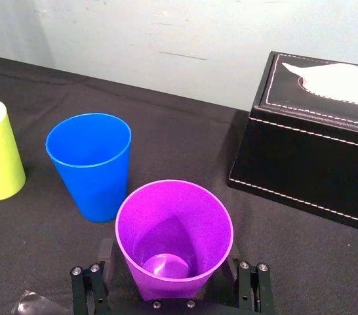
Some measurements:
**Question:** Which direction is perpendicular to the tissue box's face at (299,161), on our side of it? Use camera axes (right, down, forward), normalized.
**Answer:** x=-0.35, y=0.63, z=-0.69

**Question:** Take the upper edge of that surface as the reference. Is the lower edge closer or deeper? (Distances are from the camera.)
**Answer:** Deeper

